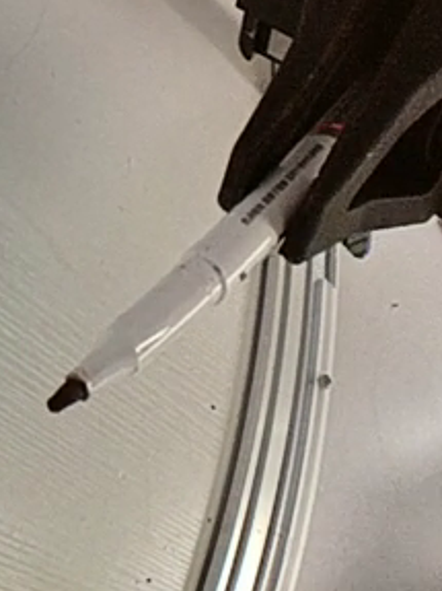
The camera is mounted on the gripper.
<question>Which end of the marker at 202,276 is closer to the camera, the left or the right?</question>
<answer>The left end.</answer>
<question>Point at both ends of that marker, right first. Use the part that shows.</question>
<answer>340,126 and 51,411</answer>
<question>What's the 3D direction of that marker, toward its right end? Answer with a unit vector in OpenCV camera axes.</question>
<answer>[0.59, -0.57, 0.58]</answer>
